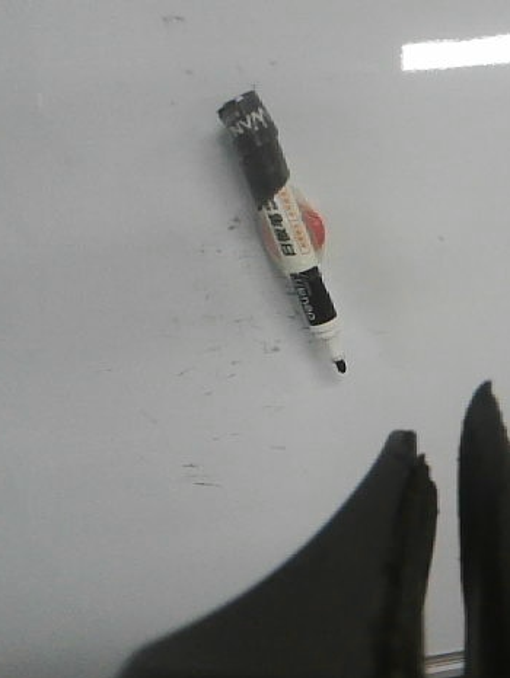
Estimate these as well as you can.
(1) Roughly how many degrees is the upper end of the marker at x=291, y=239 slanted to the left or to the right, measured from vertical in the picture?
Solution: left by 21 degrees
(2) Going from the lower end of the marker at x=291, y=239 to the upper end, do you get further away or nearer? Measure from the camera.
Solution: nearer
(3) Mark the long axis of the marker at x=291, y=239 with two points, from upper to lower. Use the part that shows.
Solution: x=236, y=95 and x=341, y=372
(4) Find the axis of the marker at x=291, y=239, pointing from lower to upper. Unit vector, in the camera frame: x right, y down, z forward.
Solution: x=-0.36, y=-0.87, z=-0.34
